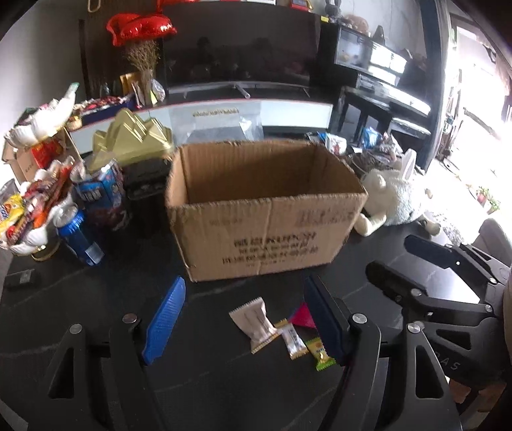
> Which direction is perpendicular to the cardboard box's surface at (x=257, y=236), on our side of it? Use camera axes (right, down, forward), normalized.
(0.19, 0.70, -0.69)
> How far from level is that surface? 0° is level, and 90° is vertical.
89 deg
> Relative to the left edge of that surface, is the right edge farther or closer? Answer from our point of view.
farther
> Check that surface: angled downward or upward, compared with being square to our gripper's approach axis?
down
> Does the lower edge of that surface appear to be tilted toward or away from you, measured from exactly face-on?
away
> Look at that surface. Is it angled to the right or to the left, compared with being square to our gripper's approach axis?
right
